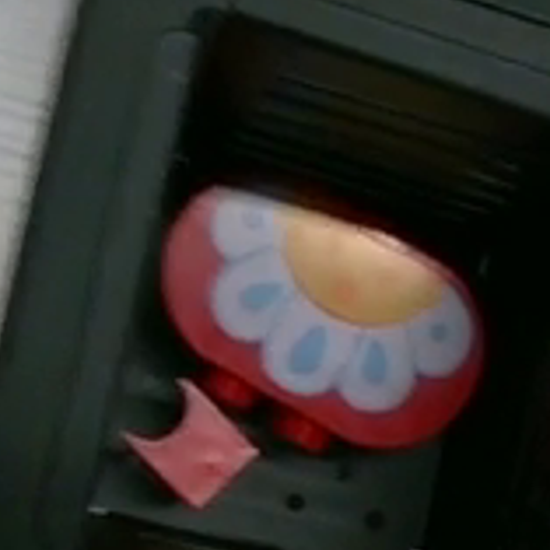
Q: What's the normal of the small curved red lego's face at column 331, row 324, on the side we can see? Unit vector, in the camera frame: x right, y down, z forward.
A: x=0.11, y=0.00, z=-0.99
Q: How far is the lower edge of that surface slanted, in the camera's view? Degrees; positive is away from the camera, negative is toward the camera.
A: 2
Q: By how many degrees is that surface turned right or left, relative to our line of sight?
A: right by 9 deg
